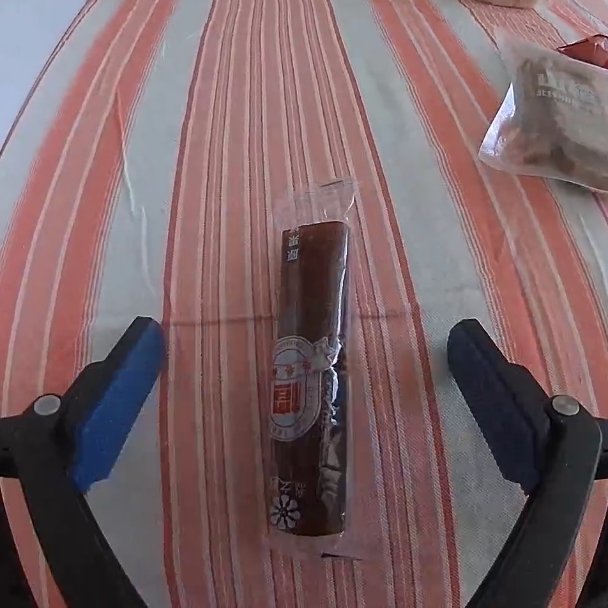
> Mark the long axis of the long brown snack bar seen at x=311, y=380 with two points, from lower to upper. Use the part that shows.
x=310, y=536 and x=311, y=221
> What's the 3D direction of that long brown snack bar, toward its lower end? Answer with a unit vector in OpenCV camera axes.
[-0.01, 0.91, -0.41]
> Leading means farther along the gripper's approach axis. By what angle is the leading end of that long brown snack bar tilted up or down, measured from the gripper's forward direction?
up by 38°
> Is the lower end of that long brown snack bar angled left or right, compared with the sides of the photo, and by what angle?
0°
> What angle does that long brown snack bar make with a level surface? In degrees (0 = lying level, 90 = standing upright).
3°
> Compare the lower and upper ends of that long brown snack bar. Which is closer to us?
the lower end
